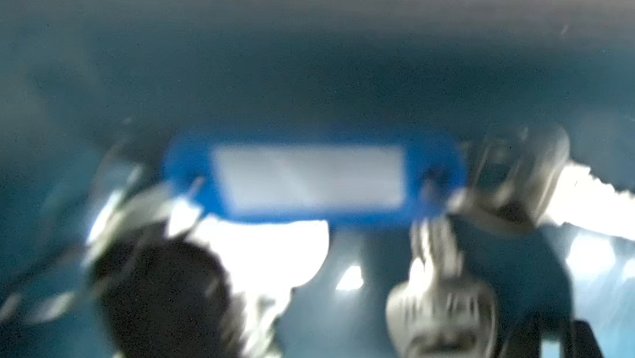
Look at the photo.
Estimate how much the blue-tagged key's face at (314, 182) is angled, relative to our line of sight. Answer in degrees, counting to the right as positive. -19
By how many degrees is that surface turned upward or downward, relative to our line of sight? down by 22 degrees
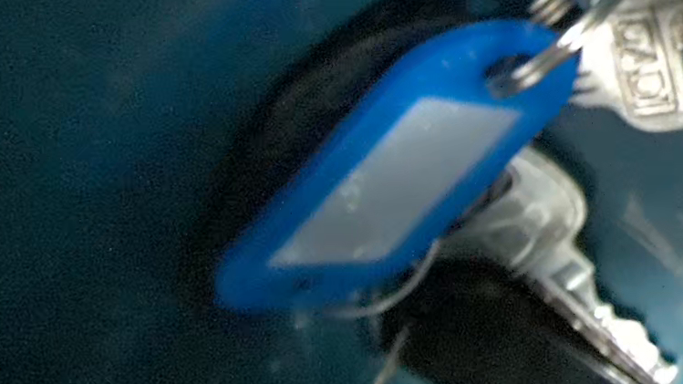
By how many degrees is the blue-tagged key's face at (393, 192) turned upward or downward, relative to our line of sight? down by 50 degrees
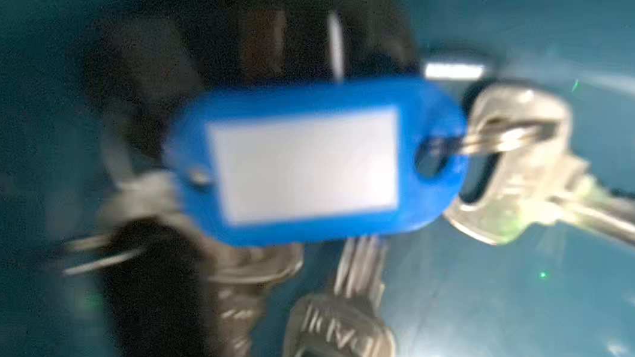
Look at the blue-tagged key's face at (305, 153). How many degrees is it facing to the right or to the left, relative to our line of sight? right by 1 degree
